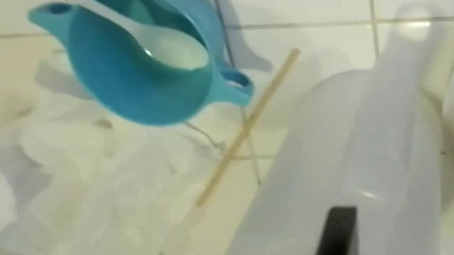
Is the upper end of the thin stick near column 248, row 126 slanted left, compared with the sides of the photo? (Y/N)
N

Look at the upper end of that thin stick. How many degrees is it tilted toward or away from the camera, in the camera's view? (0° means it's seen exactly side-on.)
Toward by 35 degrees

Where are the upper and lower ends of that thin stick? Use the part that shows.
column 297, row 48 and column 197, row 207

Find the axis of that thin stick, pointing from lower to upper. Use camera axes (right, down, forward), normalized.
x=0.41, y=-0.70, z=-0.58

